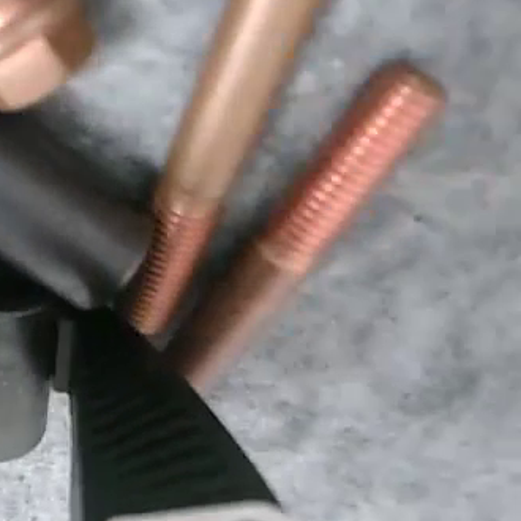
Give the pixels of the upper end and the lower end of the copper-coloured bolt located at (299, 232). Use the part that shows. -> (423, 71) and (186, 380)
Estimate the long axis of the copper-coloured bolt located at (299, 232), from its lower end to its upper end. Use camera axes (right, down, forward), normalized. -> x=0.53, y=-0.74, z=-0.42
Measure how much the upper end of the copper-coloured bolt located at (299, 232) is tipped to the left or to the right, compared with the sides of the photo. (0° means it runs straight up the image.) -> 37 deg to the right.
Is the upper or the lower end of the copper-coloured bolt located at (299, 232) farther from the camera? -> The lower end.
